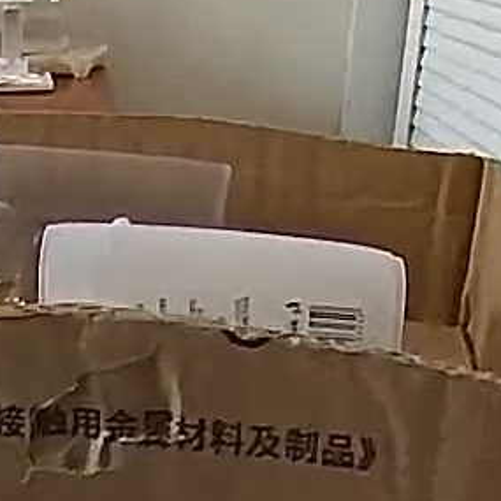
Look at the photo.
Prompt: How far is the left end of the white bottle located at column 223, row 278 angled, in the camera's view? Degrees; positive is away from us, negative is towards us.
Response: 10

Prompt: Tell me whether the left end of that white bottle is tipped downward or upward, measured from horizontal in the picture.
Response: upward

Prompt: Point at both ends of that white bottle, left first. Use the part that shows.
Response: column 39, row 257 and column 406, row 309

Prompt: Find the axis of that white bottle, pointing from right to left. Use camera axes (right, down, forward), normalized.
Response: (-0.98, -0.14, 0.15)

